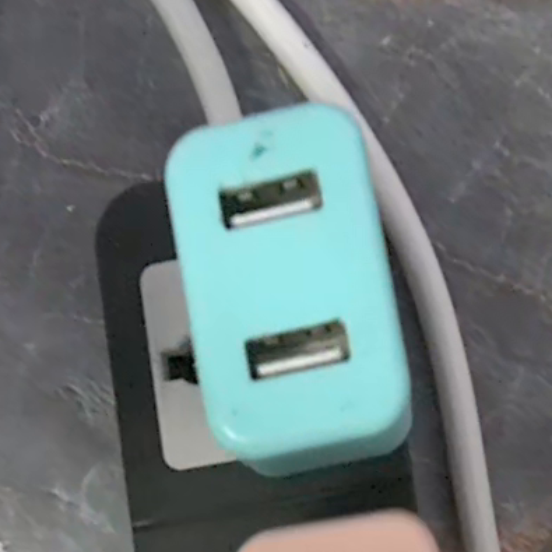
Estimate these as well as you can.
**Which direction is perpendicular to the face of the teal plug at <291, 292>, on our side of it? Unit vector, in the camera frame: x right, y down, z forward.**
(-0.11, -0.22, -0.97)

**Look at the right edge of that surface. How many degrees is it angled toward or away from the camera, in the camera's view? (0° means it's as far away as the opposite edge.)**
toward the camera by 6 degrees

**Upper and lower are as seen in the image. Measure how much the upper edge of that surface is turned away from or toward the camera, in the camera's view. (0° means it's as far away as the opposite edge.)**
away from the camera by 12 degrees

